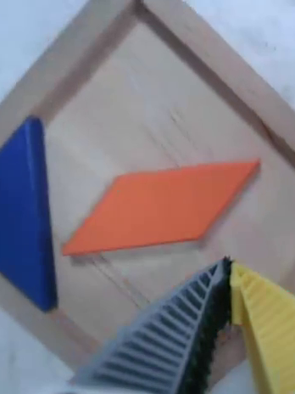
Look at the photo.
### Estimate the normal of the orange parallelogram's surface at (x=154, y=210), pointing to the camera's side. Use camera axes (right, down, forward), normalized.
[-0.31, 0.05, -0.95]

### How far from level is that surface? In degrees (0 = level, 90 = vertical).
3 degrees.

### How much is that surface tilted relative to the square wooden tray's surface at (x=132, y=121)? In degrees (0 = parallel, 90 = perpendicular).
3 degrees.

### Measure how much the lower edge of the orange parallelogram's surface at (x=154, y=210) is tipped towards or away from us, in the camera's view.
Away by 5 degrees.

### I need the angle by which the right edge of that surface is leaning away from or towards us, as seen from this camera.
Towards by 17 degrees.

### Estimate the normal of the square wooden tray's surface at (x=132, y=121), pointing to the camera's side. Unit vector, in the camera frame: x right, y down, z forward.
[-0.29, 0.10, -0.95]

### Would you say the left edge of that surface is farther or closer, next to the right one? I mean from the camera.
Farther.

